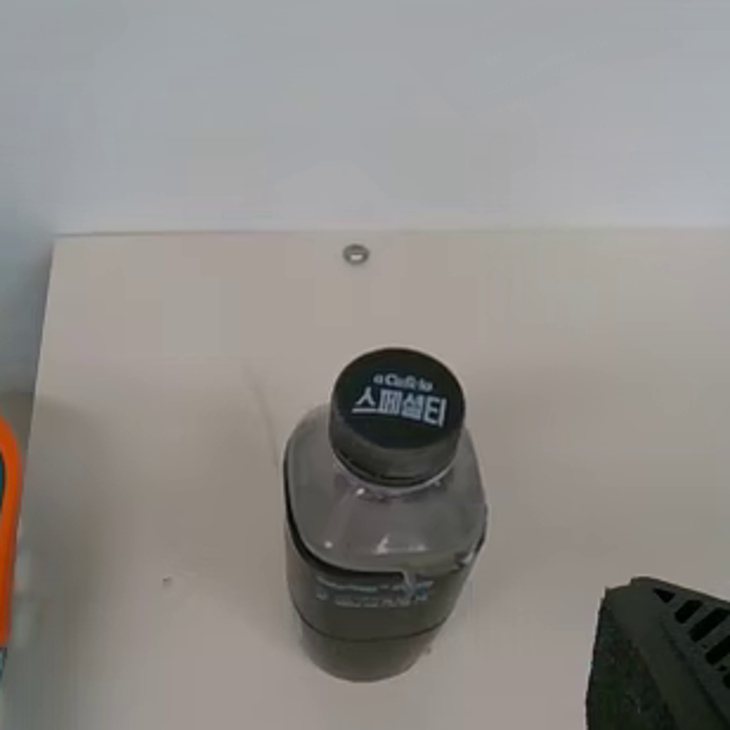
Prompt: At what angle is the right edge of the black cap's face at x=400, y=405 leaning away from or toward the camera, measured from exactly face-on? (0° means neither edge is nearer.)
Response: Away from the camera by 7°.

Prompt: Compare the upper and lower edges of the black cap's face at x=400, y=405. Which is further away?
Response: The upper edge.

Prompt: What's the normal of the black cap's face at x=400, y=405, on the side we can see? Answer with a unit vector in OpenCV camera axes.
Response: x=0.07, y=-0.58, z=-0.81

